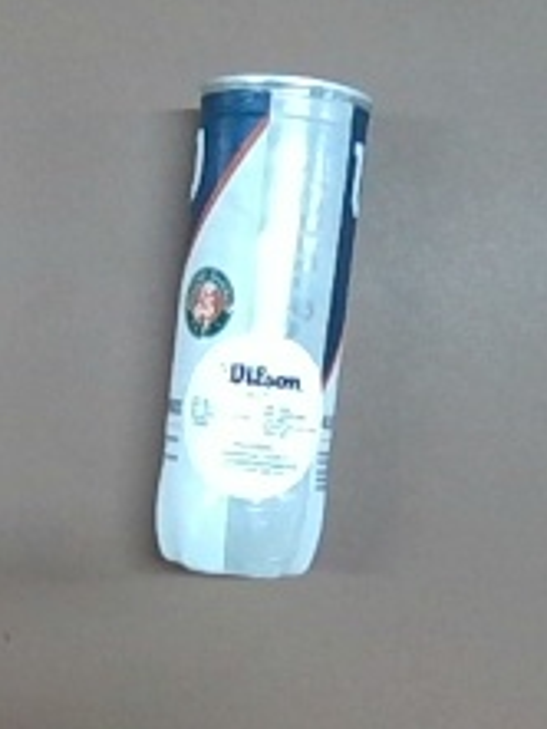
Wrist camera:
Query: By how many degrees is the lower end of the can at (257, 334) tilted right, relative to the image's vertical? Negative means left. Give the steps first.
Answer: Ends: lower (228, 575); upper (288, 77)
Result: -7
